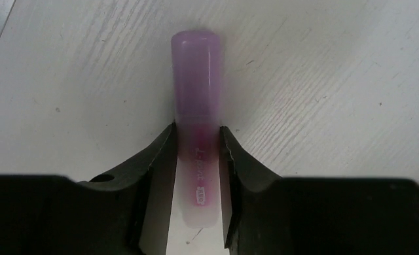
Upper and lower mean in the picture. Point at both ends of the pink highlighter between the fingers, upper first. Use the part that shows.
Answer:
(196, 31) and (199, 227)
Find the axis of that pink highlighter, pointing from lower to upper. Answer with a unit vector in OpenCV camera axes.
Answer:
x=0.00, y=-0.94, z=-0.35
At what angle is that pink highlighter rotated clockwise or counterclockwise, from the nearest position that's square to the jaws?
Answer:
Counterclockwise by 1 degree.
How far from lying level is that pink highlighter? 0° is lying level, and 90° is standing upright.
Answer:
3 degrees.
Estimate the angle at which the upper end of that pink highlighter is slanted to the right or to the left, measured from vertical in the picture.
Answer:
To the left by 1 degree.
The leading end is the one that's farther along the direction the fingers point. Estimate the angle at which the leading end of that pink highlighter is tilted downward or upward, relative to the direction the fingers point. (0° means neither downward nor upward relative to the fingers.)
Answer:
Upward by 54 degrees.
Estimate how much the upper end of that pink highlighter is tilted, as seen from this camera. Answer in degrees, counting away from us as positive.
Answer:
-23
